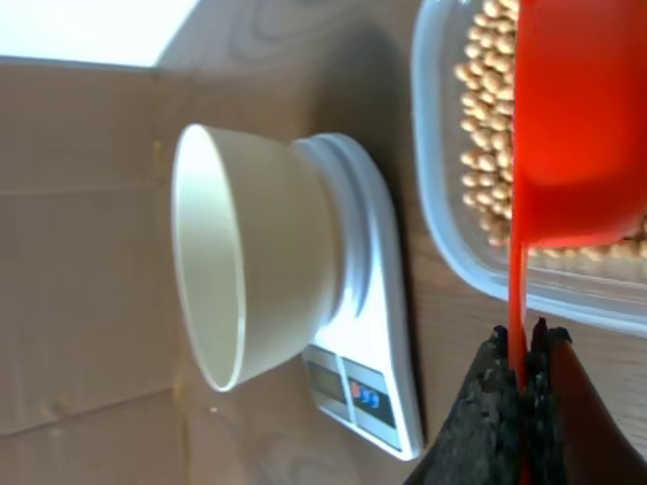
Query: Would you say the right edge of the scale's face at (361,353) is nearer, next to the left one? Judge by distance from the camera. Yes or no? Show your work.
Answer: Normal (right, down, forward): [-0.90, 0.22, -0.38]
Result: Yes.
